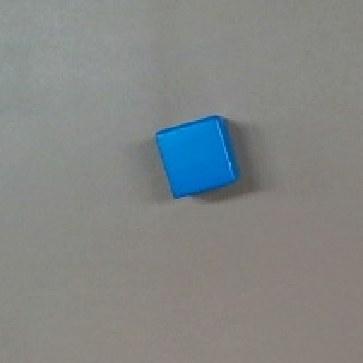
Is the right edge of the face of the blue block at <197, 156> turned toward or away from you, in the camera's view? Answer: Toward me.
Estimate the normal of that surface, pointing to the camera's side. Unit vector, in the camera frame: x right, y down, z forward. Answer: [-0.21, 0.09, -0.97]
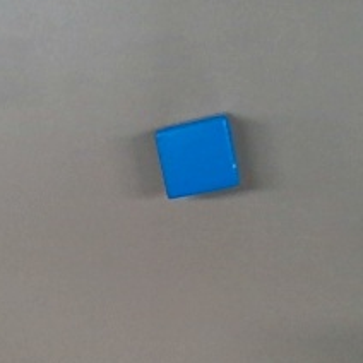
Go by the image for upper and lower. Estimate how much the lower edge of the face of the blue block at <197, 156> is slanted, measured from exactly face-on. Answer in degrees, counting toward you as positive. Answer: -8
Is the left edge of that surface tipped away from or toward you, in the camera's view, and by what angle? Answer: Away from me by 5 degrees.
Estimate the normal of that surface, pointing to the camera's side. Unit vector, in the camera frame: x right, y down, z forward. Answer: [-0.11, 0.17, -0.98]
